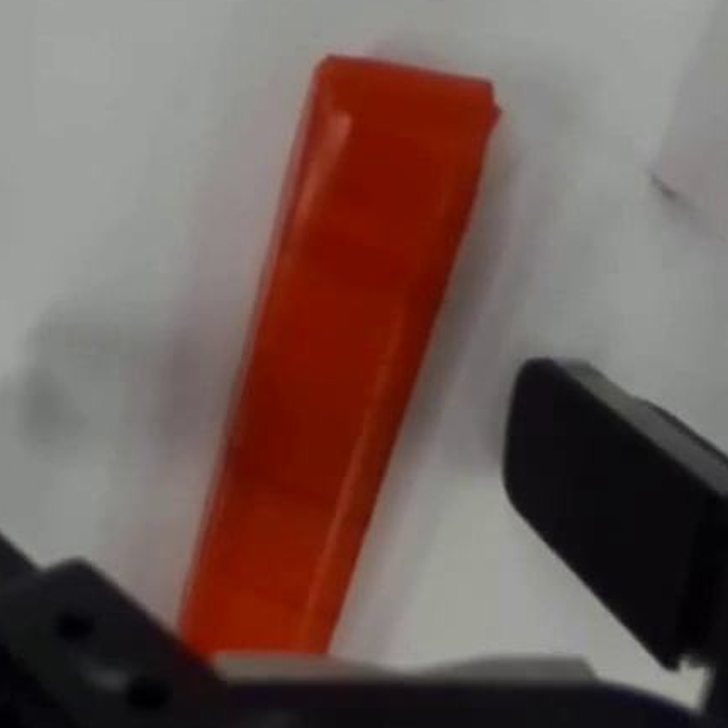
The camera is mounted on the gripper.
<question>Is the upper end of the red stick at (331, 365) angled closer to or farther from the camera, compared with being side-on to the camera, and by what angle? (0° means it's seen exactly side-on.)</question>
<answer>26 degrees closer</answer>
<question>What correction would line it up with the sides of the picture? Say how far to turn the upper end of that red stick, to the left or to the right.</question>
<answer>turn it 17 degrees left</answer>
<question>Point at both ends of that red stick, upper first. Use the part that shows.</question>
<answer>(421, 65) and (241, 666)</answer>
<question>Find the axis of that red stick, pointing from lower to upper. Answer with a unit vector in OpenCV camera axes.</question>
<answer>x=0.27, y=-0.88, z=-0.40</answer>
